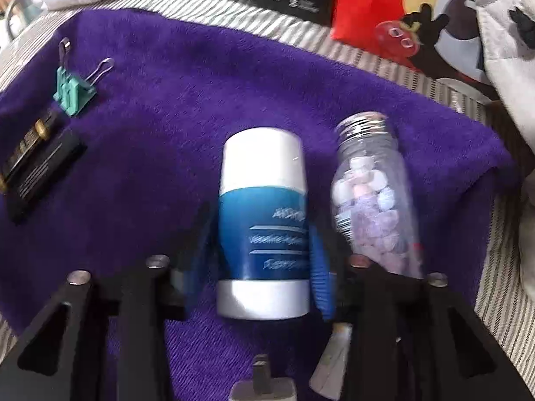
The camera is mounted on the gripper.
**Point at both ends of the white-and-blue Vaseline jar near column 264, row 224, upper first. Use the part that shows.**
column 264, row 127 and column 263, row 319

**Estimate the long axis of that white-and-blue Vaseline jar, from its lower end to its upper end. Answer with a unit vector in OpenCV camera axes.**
[0.00, -0.95, 0.30]

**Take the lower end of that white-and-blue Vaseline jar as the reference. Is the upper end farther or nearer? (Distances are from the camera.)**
farther

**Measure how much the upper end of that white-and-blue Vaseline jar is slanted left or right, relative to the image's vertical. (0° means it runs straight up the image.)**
0°

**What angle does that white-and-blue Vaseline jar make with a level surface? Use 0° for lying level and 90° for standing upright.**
1°

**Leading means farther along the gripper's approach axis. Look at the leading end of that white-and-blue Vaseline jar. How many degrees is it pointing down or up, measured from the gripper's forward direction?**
45° up

